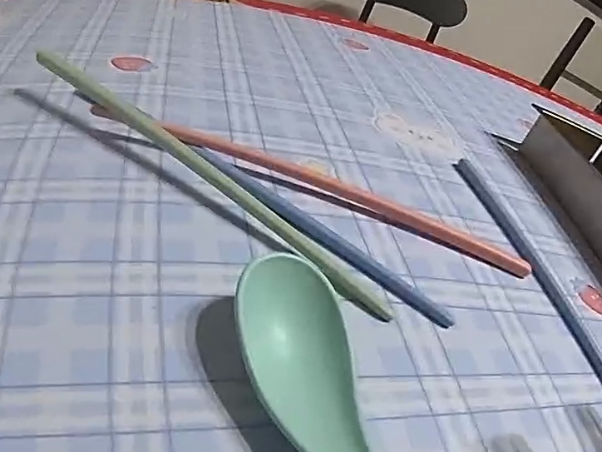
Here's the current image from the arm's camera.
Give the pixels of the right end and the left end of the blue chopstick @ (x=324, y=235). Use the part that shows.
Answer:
(x=451, y=327) and (x=194, y=149)
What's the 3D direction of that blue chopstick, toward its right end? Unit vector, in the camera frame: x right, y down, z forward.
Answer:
(0.78, 0.55, -0.30)
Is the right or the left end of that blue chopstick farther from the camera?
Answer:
Left.
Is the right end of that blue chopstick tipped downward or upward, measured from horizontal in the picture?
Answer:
Down.
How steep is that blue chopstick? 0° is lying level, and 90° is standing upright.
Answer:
1 deg.
